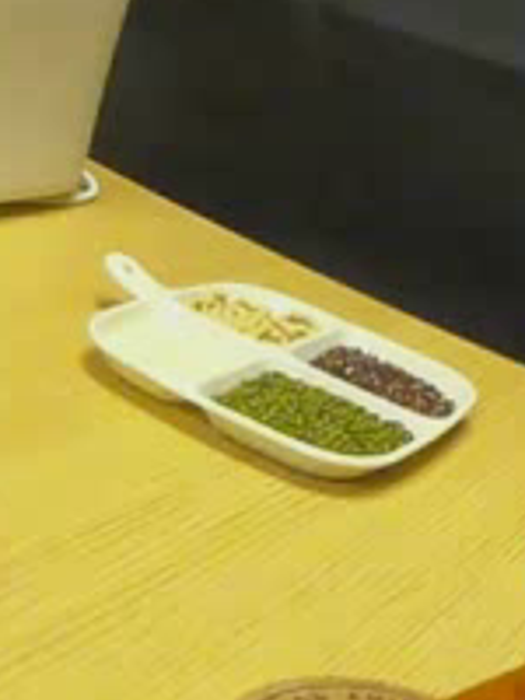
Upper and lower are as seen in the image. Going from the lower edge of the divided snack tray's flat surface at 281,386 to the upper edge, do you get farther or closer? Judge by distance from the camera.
farther
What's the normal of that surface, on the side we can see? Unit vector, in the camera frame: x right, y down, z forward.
[0.17, -0.89, -0.43]
